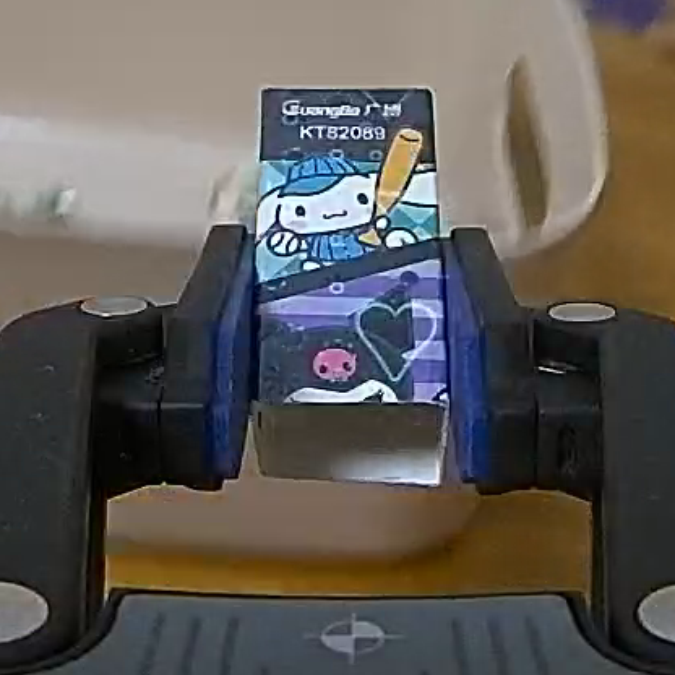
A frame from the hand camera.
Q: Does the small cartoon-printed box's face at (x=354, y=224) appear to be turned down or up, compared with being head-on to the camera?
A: up
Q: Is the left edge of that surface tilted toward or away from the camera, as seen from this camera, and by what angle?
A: 1° away
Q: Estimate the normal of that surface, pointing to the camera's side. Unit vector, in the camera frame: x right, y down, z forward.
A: x=-0.03, y=-0.52, z=-0.86
